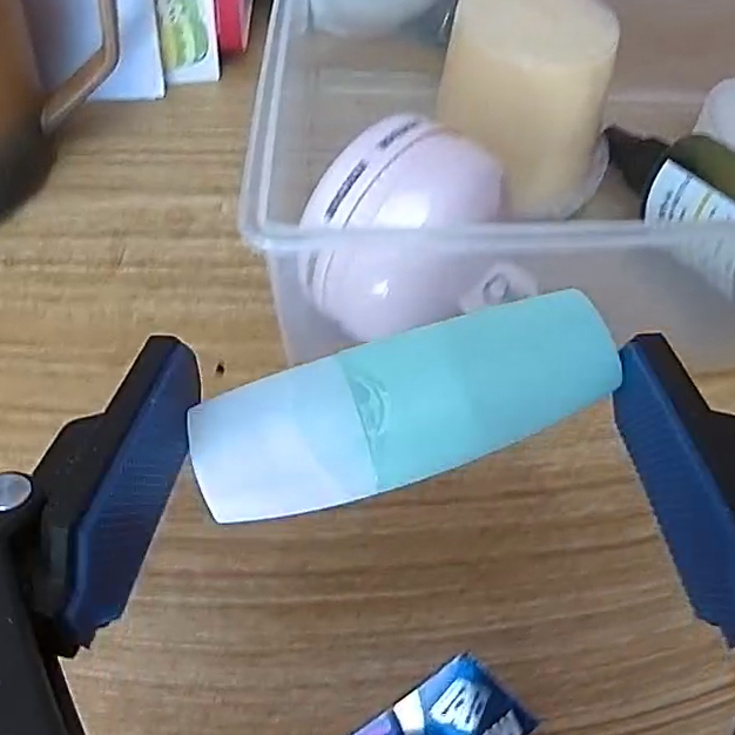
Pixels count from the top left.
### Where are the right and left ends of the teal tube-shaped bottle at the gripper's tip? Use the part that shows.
(607, 326) and (196, 480)

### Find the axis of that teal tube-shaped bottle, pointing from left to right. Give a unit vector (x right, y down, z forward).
x=0.94, y=-0.34, z=0.10

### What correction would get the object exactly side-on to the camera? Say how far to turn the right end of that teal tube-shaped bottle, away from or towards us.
turn it 8 degrees towards us

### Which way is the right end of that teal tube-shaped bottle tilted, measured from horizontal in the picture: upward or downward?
up

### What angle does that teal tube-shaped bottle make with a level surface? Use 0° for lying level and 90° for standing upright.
7 degrees

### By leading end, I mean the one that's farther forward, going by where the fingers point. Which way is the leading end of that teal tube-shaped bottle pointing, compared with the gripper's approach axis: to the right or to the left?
right

